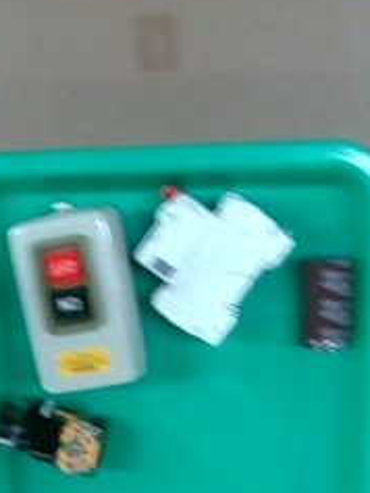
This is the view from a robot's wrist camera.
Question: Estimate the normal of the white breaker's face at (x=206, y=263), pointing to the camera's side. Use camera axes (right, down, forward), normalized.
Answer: x=-0.06, y=0.06, z=-1.00

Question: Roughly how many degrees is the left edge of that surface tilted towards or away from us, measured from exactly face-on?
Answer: Away by 2 degrees

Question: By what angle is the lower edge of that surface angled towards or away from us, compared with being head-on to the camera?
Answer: Away by 5 degrees

